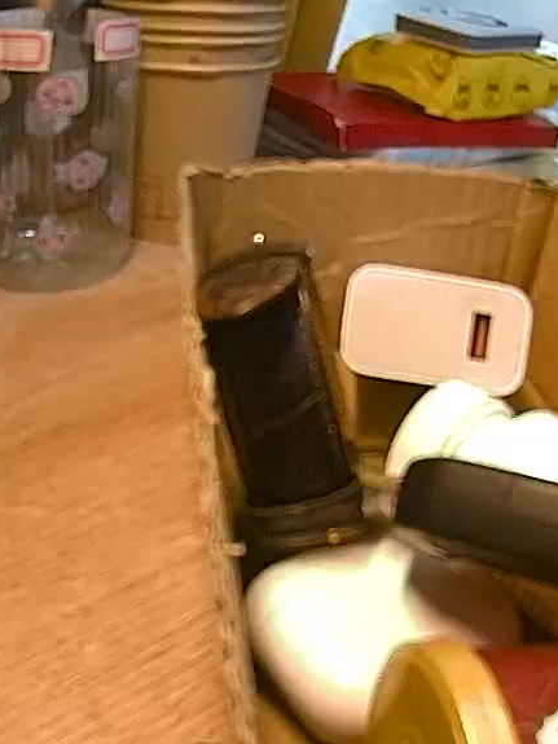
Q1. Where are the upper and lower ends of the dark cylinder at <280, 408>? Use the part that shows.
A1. <248, 252> and <310, 565>

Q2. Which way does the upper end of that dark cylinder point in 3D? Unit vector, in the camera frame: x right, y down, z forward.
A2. (-0.18, -0.95, -0.27)

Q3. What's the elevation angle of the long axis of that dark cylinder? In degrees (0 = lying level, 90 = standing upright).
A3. 67 deg.

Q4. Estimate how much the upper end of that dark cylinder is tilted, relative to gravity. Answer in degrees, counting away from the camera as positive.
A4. 15

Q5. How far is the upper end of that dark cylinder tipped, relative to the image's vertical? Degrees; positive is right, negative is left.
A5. -11

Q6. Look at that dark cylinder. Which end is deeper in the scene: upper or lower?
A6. Lower.

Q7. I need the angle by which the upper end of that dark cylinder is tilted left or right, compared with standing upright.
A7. Left by 19 deg.

